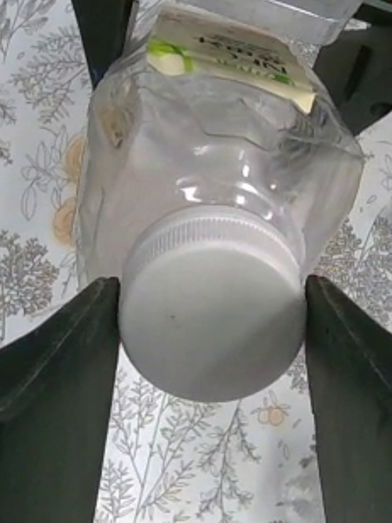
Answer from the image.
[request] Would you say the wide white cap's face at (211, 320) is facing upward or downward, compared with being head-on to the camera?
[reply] down
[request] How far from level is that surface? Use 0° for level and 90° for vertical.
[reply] 32°
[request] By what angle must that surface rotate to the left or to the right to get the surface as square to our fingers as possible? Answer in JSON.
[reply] {"turn": "left", "degrees": 5}
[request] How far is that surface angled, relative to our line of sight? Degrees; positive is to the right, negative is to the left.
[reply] 4
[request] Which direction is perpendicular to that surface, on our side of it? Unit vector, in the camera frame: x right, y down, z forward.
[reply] x=0.04, y=0.38, z=-0.92
